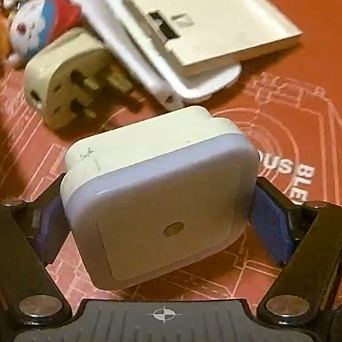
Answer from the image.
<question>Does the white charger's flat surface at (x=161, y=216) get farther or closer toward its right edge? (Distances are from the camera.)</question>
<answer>Farther</answer>
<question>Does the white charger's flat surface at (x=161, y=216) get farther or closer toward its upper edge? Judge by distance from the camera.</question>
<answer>Closer</answer>
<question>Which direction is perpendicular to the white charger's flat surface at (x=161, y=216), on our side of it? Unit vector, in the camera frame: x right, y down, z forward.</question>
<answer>[0.37, 0.65, -0.66]</answer>
